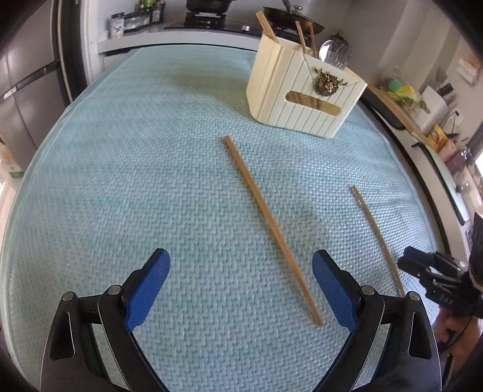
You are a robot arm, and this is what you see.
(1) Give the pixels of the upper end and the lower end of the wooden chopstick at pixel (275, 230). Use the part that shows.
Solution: (225, 136) and (321, 325)
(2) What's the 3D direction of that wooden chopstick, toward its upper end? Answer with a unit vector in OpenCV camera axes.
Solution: x=-0.39, y=-0.81, z=0.43
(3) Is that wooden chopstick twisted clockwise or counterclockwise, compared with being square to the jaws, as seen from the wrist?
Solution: counterclockwise
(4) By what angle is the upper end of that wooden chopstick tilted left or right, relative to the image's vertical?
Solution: 27 deg left
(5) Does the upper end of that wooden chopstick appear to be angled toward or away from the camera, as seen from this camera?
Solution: away from the camera
